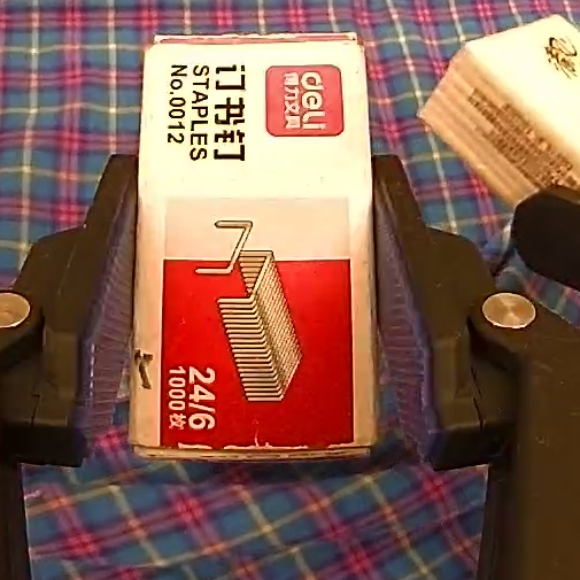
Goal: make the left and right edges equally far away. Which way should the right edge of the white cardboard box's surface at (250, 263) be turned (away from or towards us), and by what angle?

Turn it towards us by 1°.

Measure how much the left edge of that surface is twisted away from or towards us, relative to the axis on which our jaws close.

0°.

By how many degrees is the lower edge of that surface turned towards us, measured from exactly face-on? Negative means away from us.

4

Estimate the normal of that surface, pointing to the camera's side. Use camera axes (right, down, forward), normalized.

x=0.08, y=-0.04, z=-1.00

